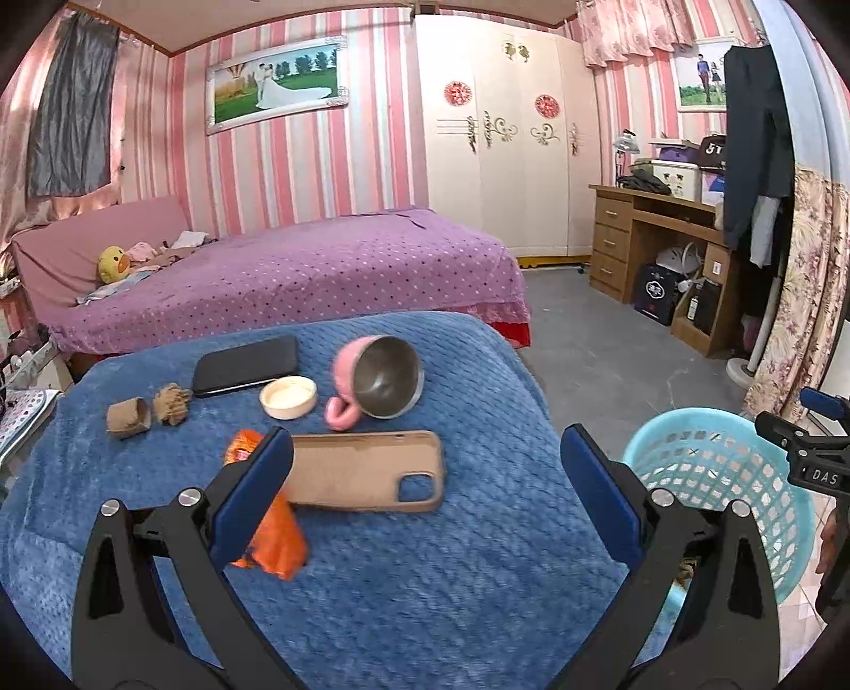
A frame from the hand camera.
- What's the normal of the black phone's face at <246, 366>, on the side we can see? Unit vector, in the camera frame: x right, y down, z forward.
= [0.00, -0.78, -0.63]
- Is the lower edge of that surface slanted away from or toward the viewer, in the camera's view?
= toward the viewer
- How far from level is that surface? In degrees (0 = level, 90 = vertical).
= 11 degrees
